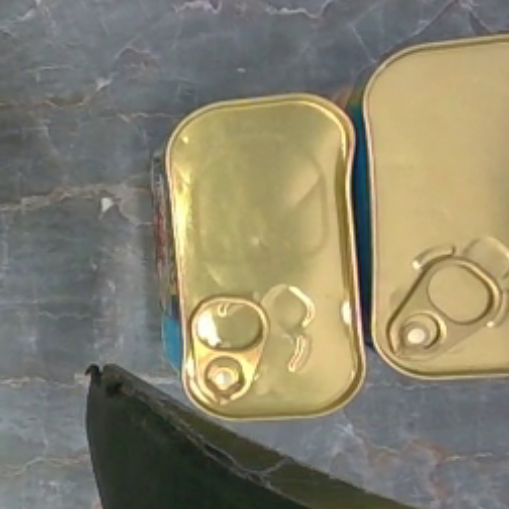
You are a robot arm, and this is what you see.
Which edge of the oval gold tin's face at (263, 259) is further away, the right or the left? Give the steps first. Normal (right, down, forward): [0.27, 0.05, -0.96]
Result: right
